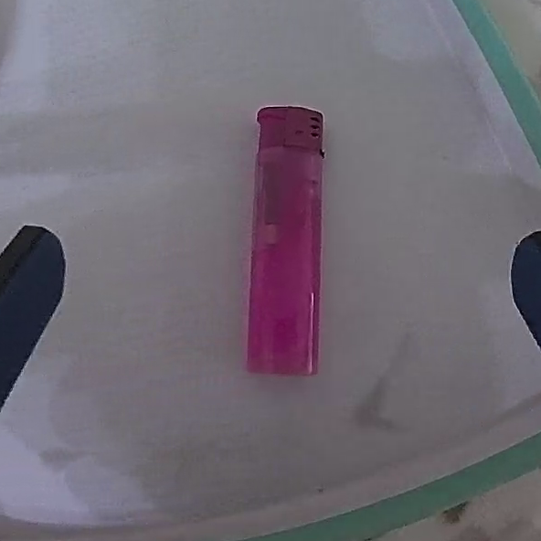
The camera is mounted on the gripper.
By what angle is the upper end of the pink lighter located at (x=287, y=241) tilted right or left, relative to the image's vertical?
2 degrees right
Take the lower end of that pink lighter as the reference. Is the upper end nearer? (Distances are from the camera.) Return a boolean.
false
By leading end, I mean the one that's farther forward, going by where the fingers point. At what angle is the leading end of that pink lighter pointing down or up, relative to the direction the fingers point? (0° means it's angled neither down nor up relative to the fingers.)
47 degrees up
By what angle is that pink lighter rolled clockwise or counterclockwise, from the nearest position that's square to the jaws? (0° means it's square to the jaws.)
2 degrees clockwise
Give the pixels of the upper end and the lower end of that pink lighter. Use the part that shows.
(x=290, y=107) and (x=283, y=374)
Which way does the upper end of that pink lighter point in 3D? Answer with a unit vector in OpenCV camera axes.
(0.03, -0.99, 0.13)
